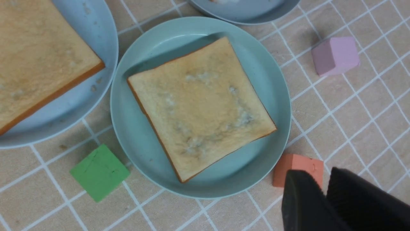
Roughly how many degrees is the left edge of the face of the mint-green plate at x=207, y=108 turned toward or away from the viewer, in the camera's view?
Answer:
Toward by 15°
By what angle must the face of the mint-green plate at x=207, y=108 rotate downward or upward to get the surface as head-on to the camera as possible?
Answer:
Turn it down by 14°
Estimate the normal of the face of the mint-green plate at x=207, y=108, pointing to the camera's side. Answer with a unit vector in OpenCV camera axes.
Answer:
(0.25, -0.22, -0.94)
